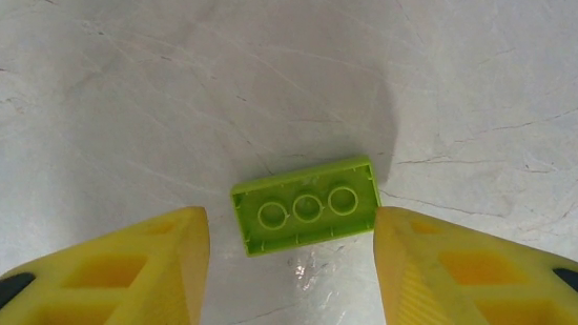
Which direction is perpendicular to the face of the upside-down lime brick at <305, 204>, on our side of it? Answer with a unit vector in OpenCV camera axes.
[-0.05, 0.28, -0.96]

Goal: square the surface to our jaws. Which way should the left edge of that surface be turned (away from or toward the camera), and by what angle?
turn it 3 degrees toward the camera

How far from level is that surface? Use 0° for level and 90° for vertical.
3 degrees

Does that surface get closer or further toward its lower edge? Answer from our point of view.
further

